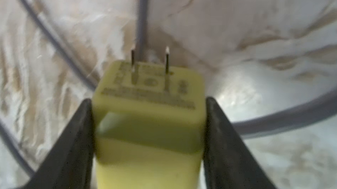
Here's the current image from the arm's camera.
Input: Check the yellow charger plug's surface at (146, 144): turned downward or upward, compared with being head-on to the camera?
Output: down
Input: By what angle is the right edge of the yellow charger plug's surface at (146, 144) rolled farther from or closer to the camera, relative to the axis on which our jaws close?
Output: 6° closer
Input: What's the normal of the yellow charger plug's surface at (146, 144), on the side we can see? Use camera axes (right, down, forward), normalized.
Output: [-0.04, 0.66, -0.75]
